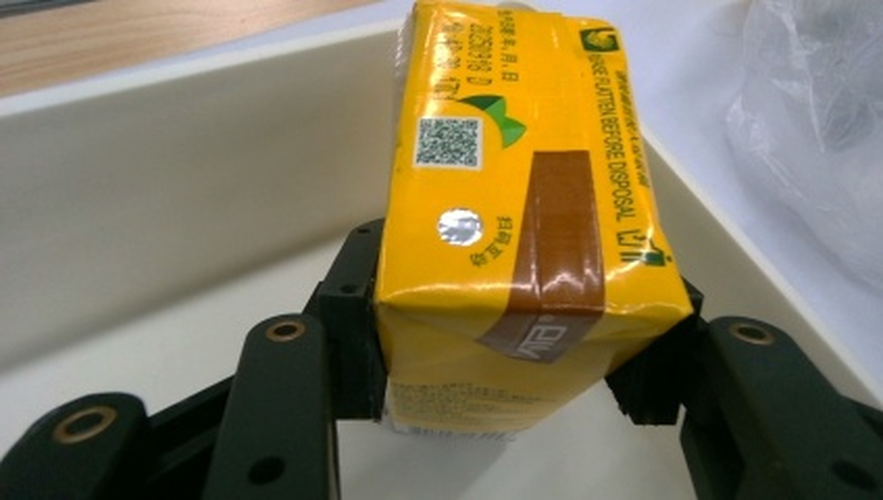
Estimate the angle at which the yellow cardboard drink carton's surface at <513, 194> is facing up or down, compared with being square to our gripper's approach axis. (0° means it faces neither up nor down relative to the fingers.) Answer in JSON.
{"direction": "up", "degrees": 44}
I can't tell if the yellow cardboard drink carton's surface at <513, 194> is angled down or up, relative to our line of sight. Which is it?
Up
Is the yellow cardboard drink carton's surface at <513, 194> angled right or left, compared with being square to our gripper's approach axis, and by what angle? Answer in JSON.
{"direction": "right", "degrees": 5}
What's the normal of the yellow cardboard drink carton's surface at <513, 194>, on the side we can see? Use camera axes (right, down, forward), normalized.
x=0.06, y=-0.45, z=-0.89
